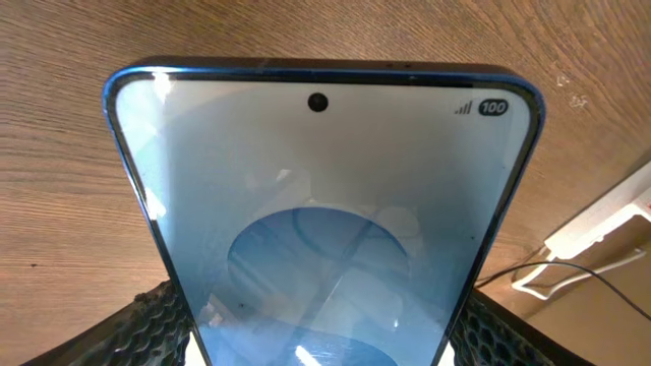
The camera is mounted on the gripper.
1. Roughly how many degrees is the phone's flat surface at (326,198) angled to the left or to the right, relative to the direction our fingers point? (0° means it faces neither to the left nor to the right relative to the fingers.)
to the left by 2 degrees
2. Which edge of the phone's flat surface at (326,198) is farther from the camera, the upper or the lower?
the lower edge
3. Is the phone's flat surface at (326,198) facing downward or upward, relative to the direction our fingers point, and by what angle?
downward by 4 degrees
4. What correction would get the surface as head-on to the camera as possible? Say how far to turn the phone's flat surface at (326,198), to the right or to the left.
turn it to the right by 2 degrees
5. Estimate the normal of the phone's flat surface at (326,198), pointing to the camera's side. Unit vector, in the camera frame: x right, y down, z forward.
x=-0.04, y=0.50, z=-0.86
